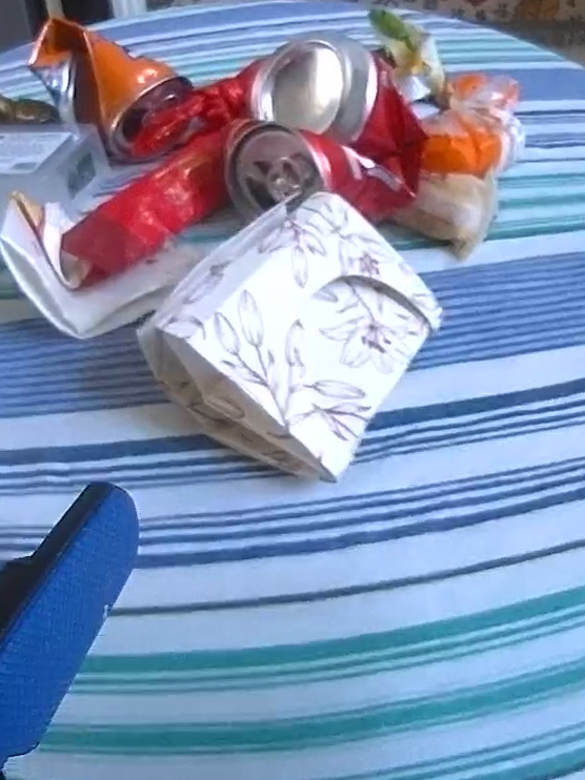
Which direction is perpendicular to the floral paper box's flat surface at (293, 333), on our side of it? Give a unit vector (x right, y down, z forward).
x=0.39, y=-0.29, z=-0.87
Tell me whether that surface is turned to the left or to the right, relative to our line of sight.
Right.
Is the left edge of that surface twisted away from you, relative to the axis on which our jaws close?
No.
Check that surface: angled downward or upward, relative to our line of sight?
Up.
